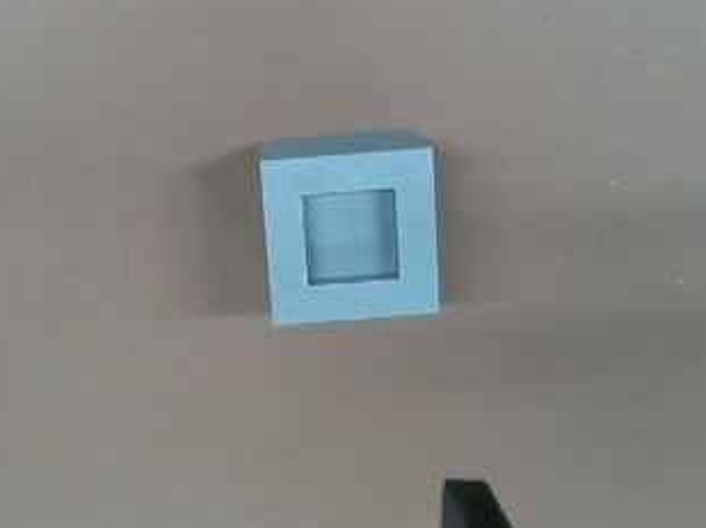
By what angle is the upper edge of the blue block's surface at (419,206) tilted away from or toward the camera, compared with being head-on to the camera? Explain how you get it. Normal (right, down, forward): [0.13, 0.26, -0.96]
Result: toward the camera by 11°
